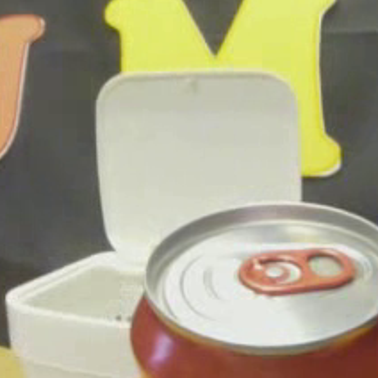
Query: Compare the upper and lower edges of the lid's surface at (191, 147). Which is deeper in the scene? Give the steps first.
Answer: Normal (right, down, forward): (-0.34, 0.23, -0.91)
Result: Lower
